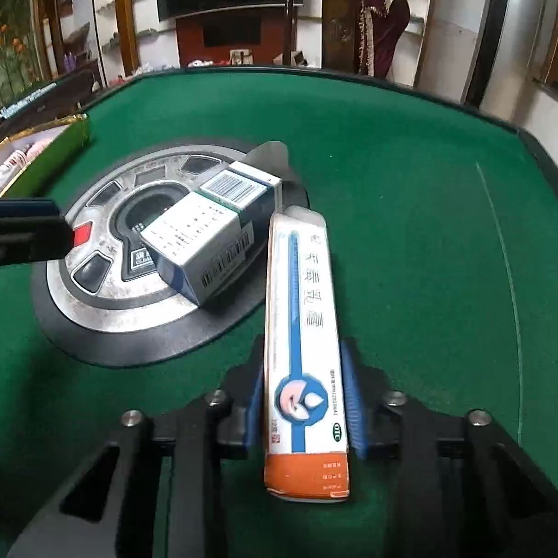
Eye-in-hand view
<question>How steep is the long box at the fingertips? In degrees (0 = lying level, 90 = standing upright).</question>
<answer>5 degrees</answer>
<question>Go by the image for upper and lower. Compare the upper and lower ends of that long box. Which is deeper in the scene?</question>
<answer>the upper end</answer>
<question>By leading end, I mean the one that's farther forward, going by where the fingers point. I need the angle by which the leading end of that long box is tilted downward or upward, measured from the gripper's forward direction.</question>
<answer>upward by 34 degrees</answer>
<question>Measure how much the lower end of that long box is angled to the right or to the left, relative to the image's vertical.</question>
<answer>to the right by 1 degree</answer>
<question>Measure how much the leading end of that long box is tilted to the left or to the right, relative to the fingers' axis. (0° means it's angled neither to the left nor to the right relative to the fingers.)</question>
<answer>to the left by 2 degrees</answer>
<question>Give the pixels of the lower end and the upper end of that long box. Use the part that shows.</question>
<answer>(307,503) and (300,205)</answer>
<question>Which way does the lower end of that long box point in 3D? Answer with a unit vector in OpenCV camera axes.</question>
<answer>x=-0.04, y=0.77, z=-0.64</answer>
